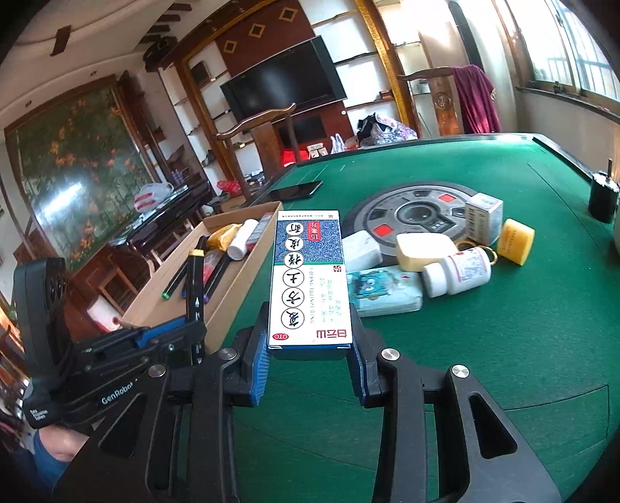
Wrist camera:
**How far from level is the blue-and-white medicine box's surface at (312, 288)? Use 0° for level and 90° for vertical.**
27°.

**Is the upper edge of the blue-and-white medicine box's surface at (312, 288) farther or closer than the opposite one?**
Farther.

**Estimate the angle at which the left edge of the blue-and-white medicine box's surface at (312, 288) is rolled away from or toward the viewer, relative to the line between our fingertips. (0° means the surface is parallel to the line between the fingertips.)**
Away from the viewer by 3°.

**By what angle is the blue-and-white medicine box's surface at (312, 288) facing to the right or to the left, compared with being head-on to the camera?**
To the left by 1°.

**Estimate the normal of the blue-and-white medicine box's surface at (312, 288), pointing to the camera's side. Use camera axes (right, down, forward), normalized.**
x=-0.03, y=-0.57, z=-0.82

